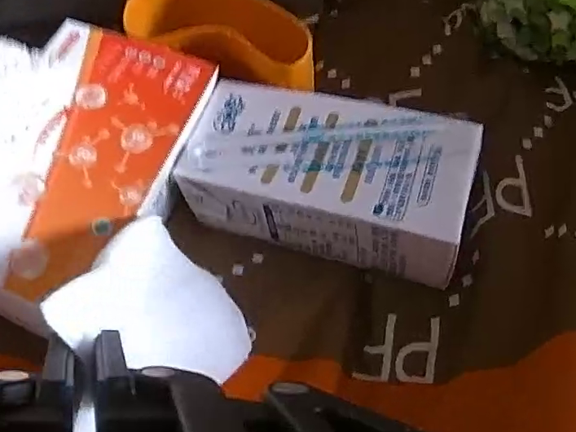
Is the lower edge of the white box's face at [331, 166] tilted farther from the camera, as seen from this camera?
nope
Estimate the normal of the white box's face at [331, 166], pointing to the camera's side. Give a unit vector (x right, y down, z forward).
x=-0.14, y=-0.52, z=-0.84
